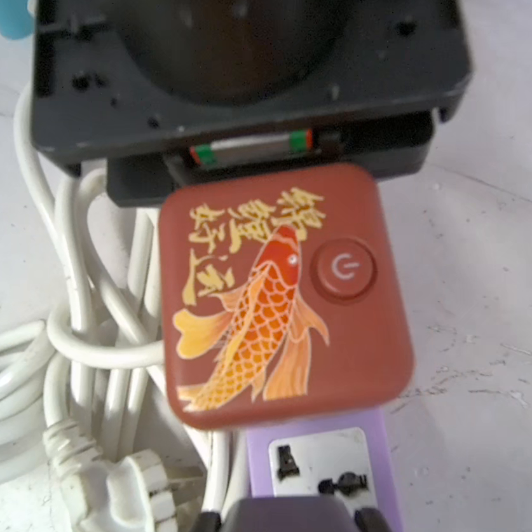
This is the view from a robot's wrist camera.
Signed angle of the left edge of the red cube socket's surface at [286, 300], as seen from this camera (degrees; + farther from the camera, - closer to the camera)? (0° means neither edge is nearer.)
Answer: 3
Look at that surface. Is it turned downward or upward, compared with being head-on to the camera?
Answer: up
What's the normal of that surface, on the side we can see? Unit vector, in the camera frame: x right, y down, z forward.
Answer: x=-0.09, y=-0.27, z=-0.96
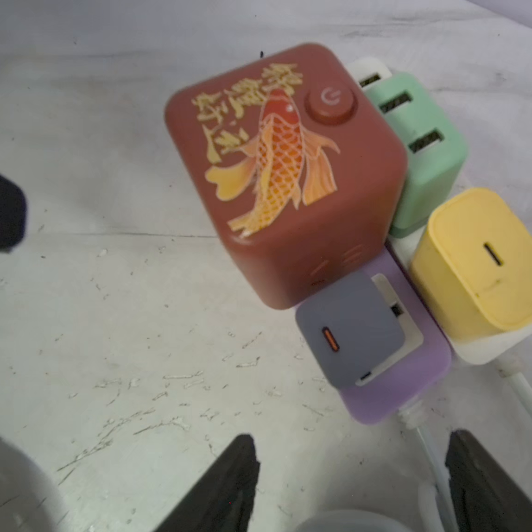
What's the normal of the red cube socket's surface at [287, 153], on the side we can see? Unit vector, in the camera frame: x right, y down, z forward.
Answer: x=-0.19, y=-0.38, z=-0.91
